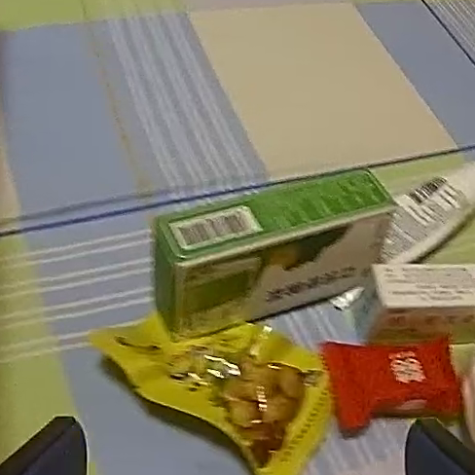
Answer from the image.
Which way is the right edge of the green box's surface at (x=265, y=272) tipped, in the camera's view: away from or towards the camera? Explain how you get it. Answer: Normal (right, down, forward): (0.42, 0.66, -0.62)
Result: away
